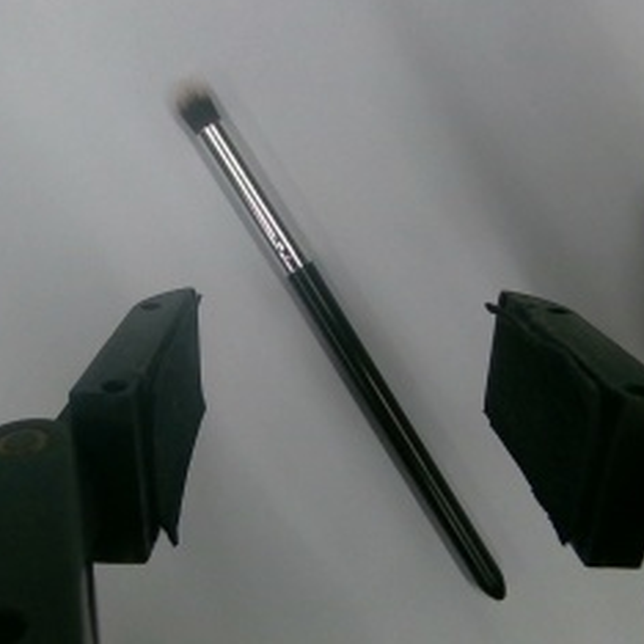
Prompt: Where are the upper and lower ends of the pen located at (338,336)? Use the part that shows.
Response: (186,92) and (501,597)

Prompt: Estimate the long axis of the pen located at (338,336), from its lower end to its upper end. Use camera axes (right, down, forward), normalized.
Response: [-0.53, -0.84, -0.12]

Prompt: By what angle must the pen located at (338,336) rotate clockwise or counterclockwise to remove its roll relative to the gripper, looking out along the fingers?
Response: Turn it clockwise by 33°.

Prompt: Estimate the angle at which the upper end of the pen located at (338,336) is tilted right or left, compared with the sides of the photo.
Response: Left by 32°.

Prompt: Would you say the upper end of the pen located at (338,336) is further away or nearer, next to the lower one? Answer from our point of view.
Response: Nearer.

